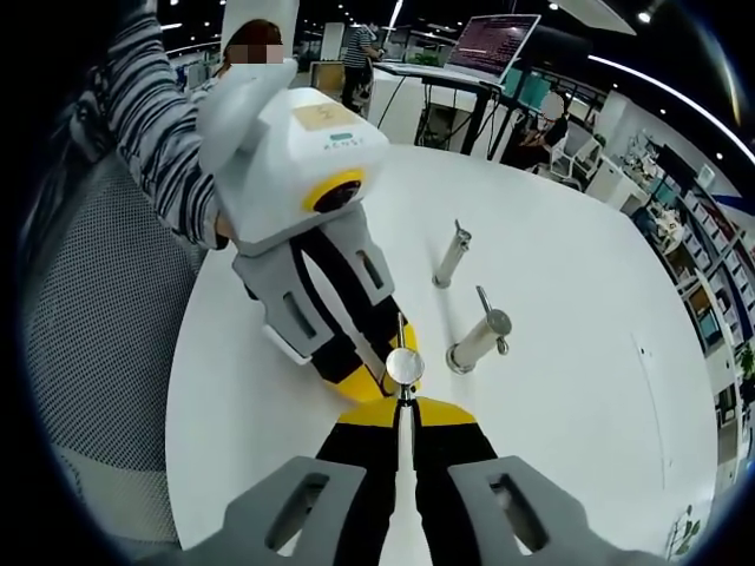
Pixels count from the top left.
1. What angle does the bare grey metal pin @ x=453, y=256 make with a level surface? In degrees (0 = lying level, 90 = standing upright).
89°
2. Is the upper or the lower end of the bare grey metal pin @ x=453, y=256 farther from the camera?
the lower end
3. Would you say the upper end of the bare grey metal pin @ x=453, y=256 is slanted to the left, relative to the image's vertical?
no
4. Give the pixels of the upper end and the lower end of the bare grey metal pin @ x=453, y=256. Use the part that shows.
x=468, y=226 and x=437, y=286
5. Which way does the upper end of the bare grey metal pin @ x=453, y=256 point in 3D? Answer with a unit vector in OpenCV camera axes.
(0.13, -0.61, -0.78)
